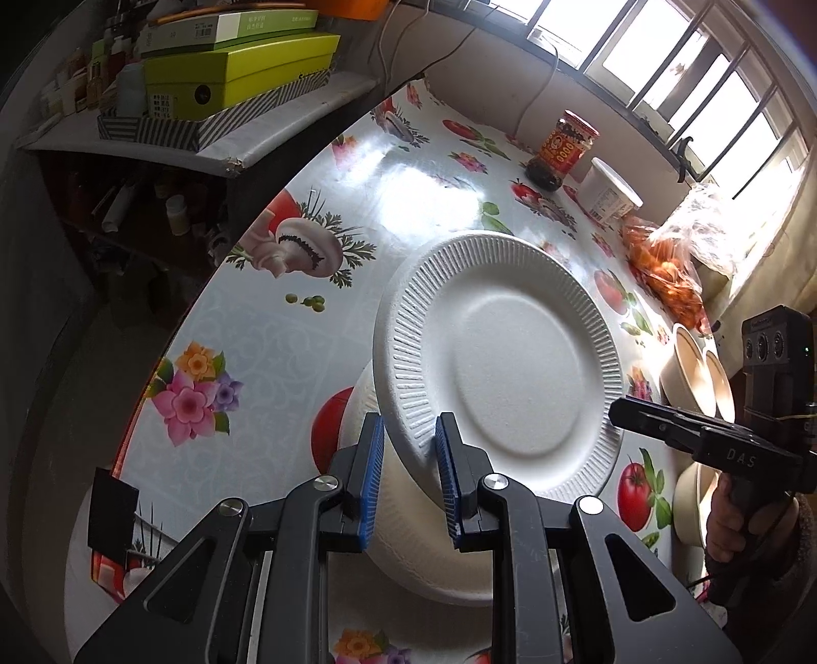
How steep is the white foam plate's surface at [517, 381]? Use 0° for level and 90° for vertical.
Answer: 6 degrees.
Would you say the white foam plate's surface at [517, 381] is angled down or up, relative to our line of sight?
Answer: Up.
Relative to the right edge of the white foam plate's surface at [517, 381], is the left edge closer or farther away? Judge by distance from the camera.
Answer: Closer.
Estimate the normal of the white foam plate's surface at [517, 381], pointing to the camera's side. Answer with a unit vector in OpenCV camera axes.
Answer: (0.34, -0.39, -0.86)
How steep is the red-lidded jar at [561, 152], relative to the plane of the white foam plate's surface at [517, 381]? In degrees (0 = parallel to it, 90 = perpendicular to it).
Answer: 82 degrees.
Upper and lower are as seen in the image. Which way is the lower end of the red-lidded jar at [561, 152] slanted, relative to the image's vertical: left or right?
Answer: Left.
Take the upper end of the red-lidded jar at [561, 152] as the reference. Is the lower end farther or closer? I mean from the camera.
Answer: Farther.
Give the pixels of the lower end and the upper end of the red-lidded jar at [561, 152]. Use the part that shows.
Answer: [537, 185] and [583, 120]
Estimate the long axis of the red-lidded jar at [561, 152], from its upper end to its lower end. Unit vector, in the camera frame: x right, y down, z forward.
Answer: (-0.31, 0.51, 0.80)
